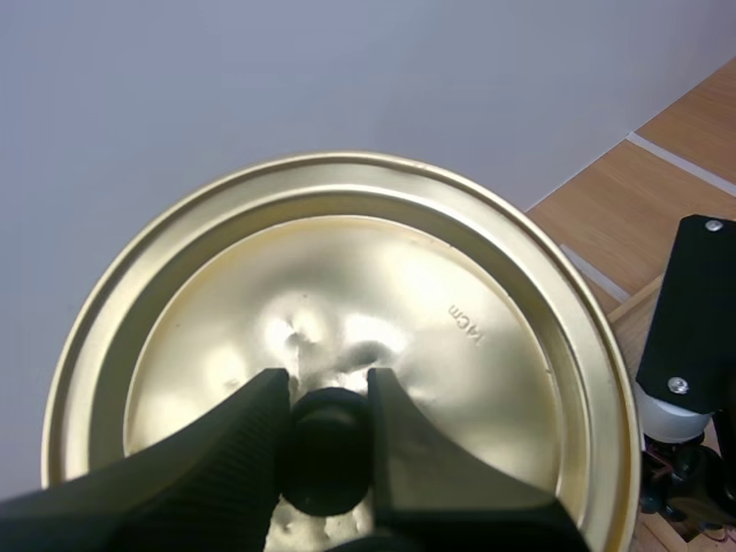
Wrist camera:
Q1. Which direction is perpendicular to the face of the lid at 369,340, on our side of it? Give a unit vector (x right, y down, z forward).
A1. [-0.08, -0.16, -0.98]

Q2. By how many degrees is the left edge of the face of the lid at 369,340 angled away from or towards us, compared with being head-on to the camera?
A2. Away by 5°

